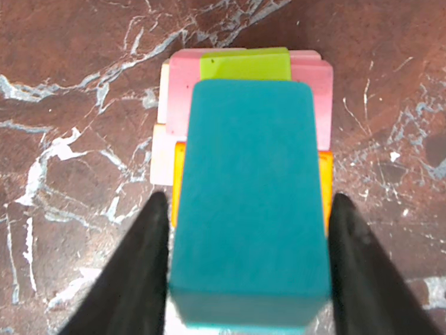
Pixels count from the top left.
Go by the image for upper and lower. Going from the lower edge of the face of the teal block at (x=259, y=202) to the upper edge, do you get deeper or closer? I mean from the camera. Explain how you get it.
Normal (right, down, forward): (-0.02, -0.39, -0.92)
Result: Deeper
